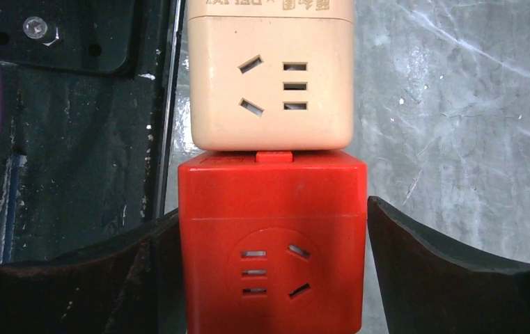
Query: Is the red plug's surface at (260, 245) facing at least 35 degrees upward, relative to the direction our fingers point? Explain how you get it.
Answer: Normal (right, down, forward): (-0.05, 0.12, -0.99)
Fingers: (0.08, -0.77, 0.64)
Result: Yes
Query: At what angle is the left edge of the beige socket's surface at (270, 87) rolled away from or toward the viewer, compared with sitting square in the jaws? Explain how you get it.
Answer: Normal (right, down, forward): (-0.05, 0.09, -0.99)
Line between the fingertips: (0.99, 0.00, -0.12)
Result: 4 degrees toward
